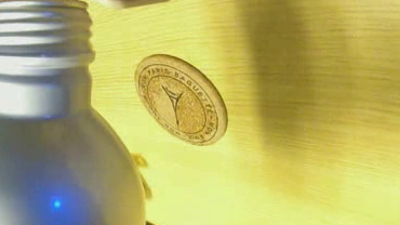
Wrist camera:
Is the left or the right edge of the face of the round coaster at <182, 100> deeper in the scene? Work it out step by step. Normal (right, down, forward): (-0.57, 0.56, -0.60)
Result: the left edge
